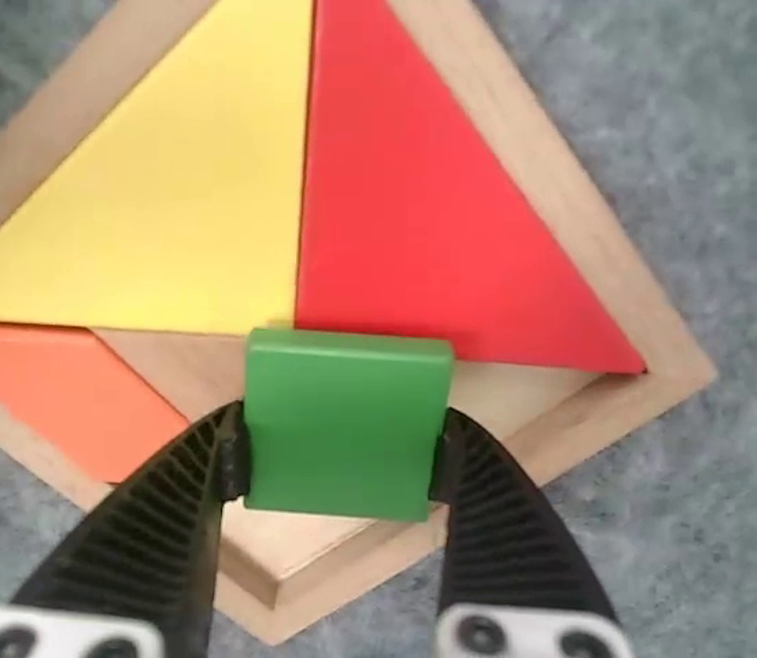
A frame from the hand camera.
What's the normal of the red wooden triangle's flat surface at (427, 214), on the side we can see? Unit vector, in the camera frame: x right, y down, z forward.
[0.05, 0.45, -0.89]
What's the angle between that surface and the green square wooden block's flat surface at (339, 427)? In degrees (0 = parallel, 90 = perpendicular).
3°
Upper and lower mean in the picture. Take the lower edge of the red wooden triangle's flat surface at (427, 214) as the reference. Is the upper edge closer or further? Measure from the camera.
closer
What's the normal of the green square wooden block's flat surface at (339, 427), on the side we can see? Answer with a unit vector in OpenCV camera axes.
[0.06, 0.40, -0.91]
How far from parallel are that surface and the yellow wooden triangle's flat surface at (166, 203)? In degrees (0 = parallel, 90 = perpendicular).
3°
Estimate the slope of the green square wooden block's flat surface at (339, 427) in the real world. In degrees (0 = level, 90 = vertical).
3°
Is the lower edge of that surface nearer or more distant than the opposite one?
more distant
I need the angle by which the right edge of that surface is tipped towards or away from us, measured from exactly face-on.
0°
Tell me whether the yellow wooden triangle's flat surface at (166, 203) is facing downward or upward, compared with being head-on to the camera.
downward
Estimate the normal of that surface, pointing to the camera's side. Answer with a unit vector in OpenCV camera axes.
[0.09, 0.45, -0.89]
